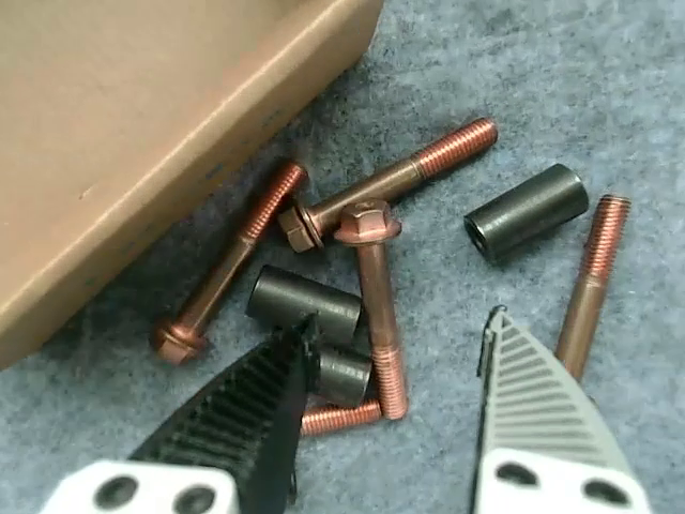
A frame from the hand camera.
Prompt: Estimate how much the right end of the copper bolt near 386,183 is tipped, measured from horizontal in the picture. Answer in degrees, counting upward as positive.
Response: 26

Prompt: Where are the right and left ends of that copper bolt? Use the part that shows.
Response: 497,129 and 284,233

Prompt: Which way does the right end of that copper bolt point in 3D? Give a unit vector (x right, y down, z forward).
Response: [0.90, -0.44, 0.05]

